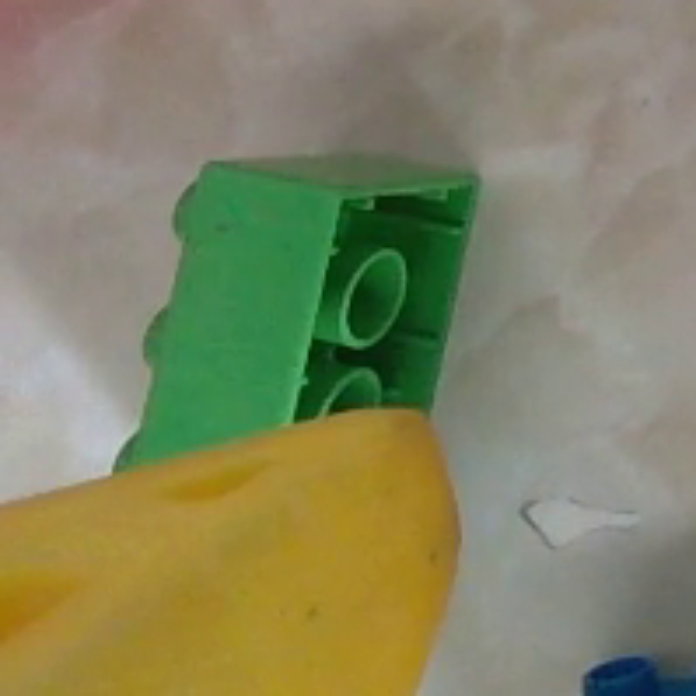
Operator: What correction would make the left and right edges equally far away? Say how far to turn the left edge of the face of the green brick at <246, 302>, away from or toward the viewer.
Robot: turn it toward the viewer by 36°
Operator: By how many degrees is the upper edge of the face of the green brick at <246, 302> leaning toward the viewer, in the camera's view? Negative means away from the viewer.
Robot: 7
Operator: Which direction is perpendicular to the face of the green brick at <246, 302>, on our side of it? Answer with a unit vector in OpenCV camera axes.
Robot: x=-0.54, y=0.13, z=-0.83
